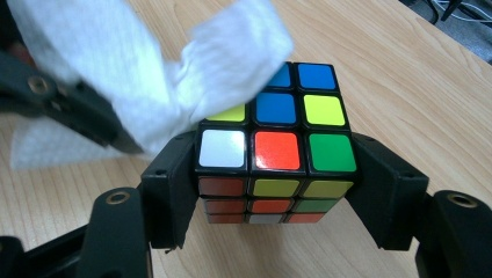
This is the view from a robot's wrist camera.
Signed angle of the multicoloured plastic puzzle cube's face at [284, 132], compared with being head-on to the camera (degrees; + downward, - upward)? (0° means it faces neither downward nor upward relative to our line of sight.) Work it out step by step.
Normal (right, down, forward): [0.09, -0.51, -0.86]
Result: -33
